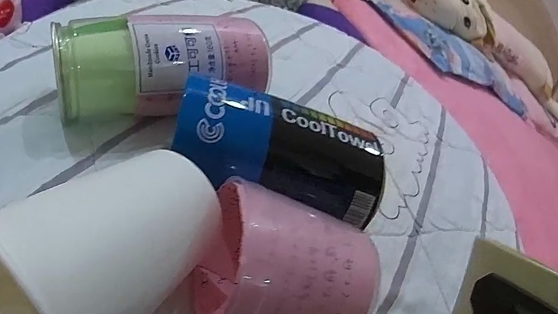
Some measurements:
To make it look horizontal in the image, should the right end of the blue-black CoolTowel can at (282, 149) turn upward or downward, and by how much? turn it 20° upward
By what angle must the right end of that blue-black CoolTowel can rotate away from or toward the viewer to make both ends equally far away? turn it 17° toward the viewer
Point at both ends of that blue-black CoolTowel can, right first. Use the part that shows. (384, 191) and (177, 114)
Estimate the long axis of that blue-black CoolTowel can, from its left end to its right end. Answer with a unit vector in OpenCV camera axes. [0.92, 0.31, 0.26]
